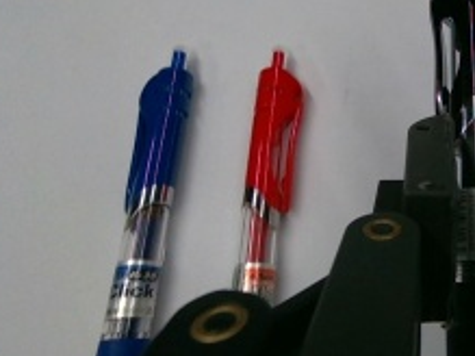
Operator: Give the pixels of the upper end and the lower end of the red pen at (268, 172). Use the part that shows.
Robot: (285, 52) and (251, 302)
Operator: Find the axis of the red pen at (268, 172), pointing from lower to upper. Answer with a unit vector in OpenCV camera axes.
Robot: (0.13, -0.95, 0.30)
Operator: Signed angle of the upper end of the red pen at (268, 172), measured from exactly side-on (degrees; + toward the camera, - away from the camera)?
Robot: -19
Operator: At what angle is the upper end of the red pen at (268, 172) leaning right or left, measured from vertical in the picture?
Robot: Right by 8°.
